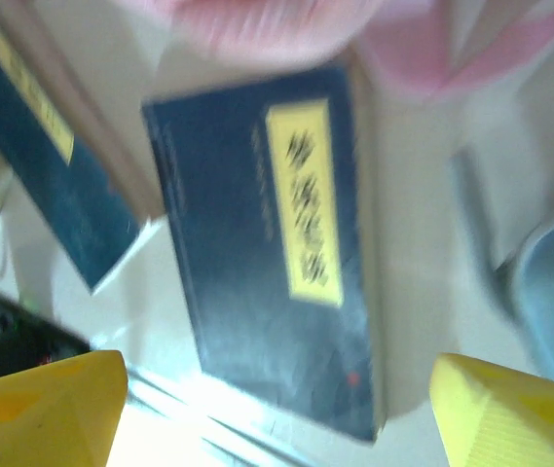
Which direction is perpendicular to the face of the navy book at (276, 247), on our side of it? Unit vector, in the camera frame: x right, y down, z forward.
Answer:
(-0.56, 0.33, -0.76)
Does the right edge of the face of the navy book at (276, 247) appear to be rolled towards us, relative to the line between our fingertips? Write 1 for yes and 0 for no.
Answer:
1
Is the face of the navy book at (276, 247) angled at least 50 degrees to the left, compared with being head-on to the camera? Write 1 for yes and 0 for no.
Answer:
0
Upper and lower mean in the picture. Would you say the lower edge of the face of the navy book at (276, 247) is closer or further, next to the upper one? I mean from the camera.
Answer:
further
